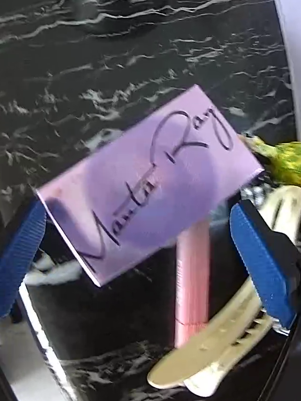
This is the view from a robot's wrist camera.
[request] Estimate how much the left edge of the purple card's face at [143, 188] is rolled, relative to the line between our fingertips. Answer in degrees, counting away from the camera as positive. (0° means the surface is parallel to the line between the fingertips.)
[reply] 5
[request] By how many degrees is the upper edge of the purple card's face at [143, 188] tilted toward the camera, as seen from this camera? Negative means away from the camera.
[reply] -4
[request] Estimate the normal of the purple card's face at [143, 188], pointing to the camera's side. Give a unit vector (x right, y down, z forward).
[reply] [-0.02, -0.02, -1.00]
